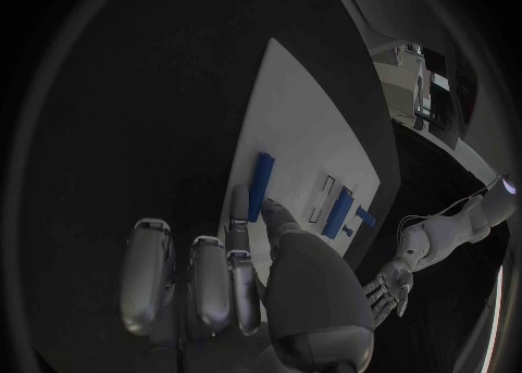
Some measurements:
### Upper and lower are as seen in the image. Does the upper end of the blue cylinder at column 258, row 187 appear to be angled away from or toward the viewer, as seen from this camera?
Toward the viewer

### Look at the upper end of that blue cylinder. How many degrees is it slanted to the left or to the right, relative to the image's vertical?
14° to the right

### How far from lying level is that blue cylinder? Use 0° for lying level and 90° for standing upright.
1°

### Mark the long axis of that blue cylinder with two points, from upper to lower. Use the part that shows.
column 267, row 153 and column 250, row 221

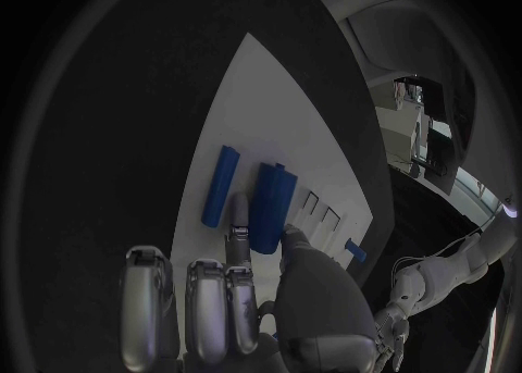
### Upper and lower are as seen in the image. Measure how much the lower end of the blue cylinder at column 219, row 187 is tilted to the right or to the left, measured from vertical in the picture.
16° to the left

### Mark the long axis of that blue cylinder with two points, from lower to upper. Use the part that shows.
column 209, row 226 and column 231, row 148

